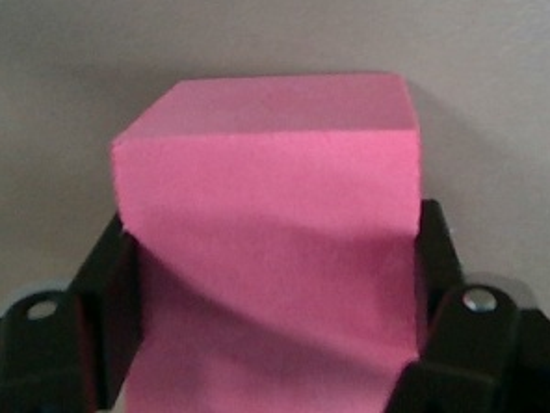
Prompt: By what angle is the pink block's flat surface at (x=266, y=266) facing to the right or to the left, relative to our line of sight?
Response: 7° to the left

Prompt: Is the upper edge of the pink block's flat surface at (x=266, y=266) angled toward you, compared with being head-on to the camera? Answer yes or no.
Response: yes

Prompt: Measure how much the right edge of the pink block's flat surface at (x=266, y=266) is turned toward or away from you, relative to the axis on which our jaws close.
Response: 3° toward me

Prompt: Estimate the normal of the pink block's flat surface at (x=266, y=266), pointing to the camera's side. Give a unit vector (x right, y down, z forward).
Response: x=-0.10, y=0.41, z=-0.91

